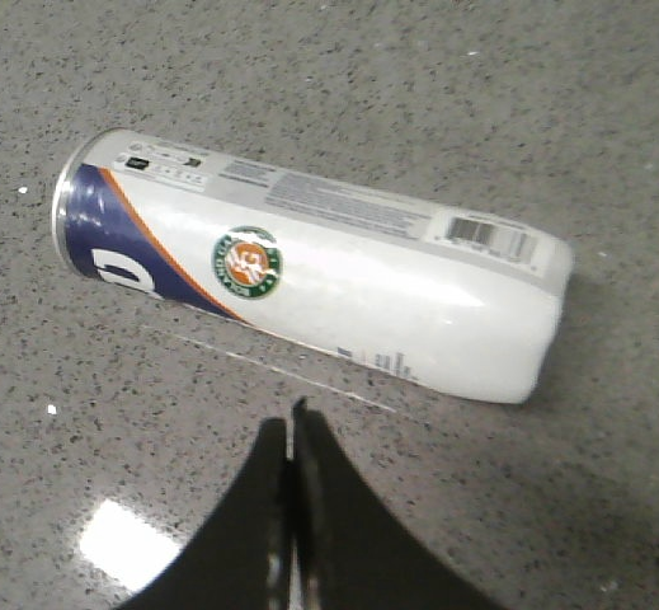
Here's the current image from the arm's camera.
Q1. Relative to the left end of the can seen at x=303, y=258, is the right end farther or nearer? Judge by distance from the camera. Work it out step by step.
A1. Ends: right x=552, y=342; left x=59, y=175
Axis, left to right (right, down, forward): x=0.92, y=0.33, z=-0.21
Result: Nearer.

